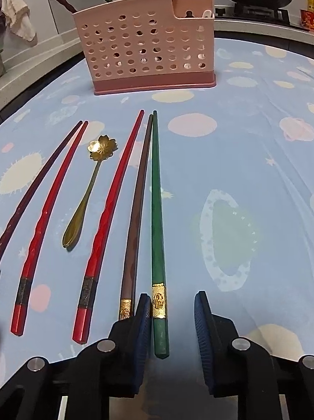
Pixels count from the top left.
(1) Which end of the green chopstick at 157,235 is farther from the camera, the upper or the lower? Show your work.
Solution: Ends: upper 155,111; lower 162,359
Axis, lower to upper (right, down, forward): [-0.02, -0.77, 0.64]
Result: the upper end
